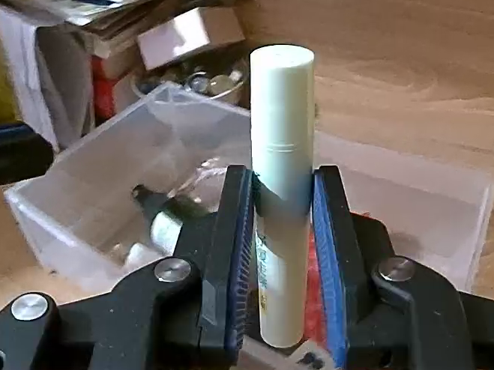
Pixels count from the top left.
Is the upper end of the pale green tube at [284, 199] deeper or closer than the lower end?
closer
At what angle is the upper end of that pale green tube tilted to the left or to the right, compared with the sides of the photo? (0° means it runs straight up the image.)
1° to the right
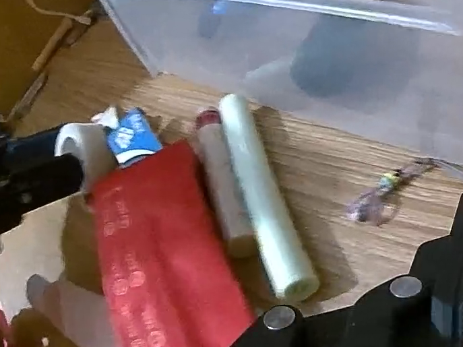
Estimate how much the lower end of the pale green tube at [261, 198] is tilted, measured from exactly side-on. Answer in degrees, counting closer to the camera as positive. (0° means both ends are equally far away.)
43
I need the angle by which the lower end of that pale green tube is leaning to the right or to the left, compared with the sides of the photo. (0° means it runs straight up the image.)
20° to the right
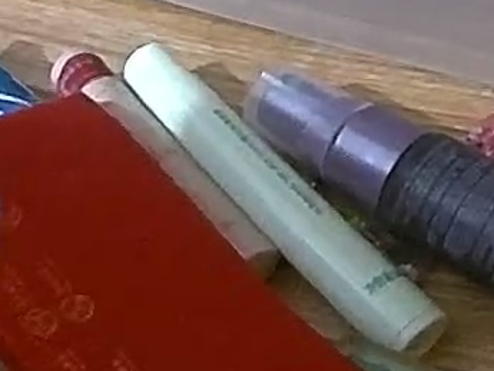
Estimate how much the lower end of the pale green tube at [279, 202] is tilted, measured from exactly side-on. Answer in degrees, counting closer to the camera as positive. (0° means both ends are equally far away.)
32
